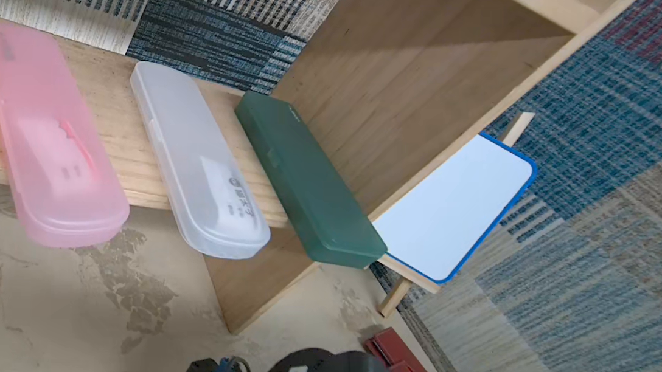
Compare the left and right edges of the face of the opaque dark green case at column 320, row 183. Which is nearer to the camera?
the left edge

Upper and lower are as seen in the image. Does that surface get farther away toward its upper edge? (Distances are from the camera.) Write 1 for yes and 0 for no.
1

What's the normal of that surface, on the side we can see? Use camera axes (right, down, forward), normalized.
x=0.59, y=-0.66, z=-0.46

